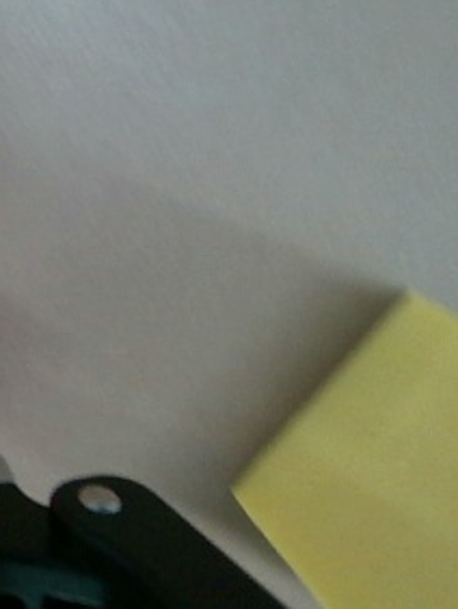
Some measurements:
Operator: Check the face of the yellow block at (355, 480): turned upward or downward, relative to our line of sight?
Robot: up
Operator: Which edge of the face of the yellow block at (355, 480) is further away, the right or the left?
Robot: left
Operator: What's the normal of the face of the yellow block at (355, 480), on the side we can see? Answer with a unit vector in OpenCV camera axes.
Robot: x=-0.66, y=-0.51, z=-0.56
